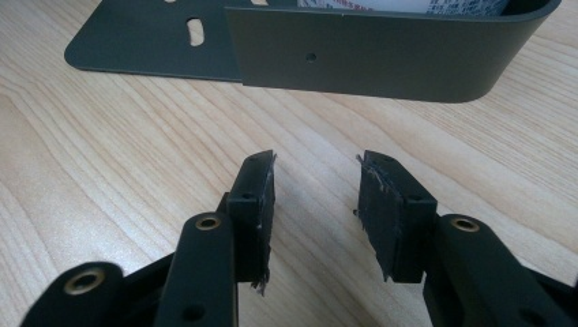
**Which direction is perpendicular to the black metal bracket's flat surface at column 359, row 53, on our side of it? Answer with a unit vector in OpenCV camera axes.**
[-0.12, 0.87, -0.49]

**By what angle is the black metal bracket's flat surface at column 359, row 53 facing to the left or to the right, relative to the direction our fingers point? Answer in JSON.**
{"direction": "left", "degrees": 9}

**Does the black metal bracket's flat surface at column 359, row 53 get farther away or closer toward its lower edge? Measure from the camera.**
farther away

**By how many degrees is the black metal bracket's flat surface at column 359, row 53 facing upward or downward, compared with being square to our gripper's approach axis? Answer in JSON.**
{"direction": "down", "degrees": 43}

